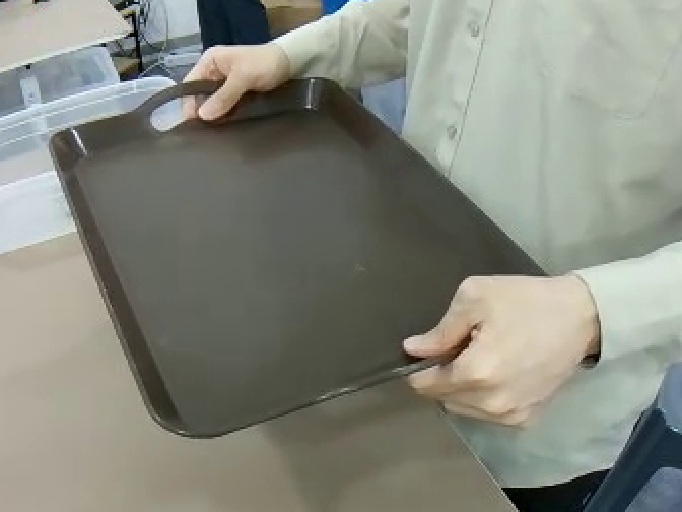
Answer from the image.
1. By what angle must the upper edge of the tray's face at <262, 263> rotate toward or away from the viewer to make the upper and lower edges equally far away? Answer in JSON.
{"turn": "toward", "degrees": 52}
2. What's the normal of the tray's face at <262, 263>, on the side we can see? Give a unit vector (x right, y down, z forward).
[0.08, -0.79, -0.60]
